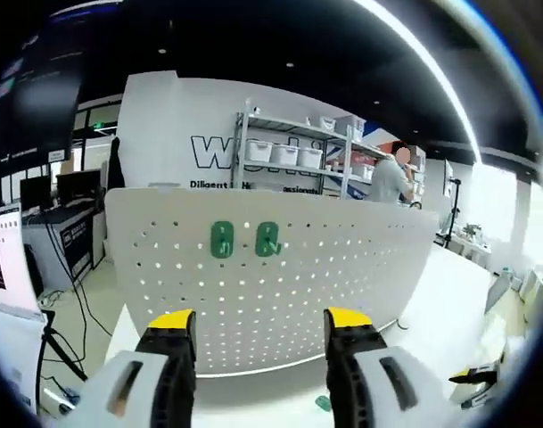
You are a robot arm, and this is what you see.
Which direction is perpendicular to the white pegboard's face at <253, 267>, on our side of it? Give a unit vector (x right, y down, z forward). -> [0.31, 0.25, -0.92]
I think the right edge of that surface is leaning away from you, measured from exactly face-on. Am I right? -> Yes
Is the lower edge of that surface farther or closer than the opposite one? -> Farther
